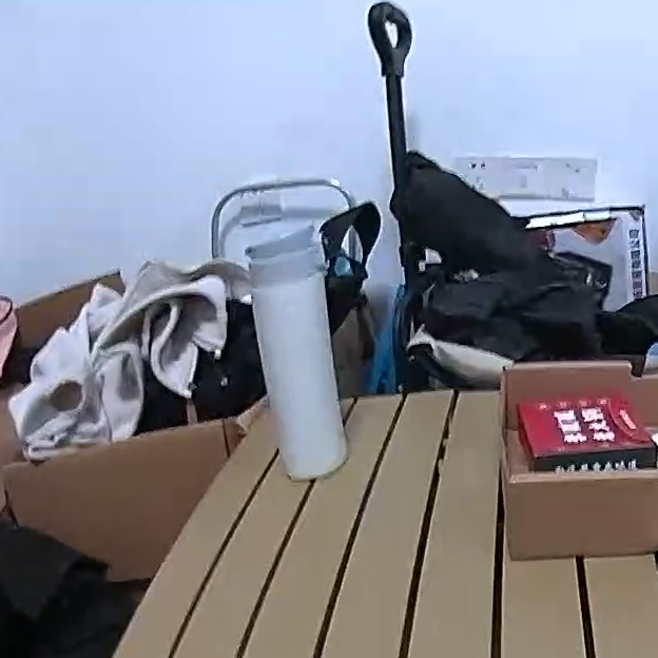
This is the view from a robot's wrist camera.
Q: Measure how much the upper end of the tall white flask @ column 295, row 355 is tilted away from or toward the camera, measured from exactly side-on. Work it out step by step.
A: Ends: upper column 282, row 232; lower column 316, row 478
Axis, lower to upper (right, down, forward): x=-0.14, y=-0.95, z=-0.28
Result: 19 degrees toward
